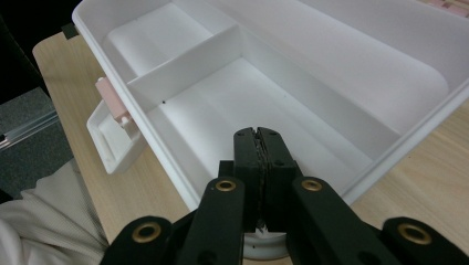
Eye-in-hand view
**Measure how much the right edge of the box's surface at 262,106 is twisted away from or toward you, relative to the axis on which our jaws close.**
toward me by 7 degrees

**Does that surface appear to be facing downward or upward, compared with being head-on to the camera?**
upward

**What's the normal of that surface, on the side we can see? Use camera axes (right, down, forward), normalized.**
x=-0.11, y=-0.54, z=-0.83

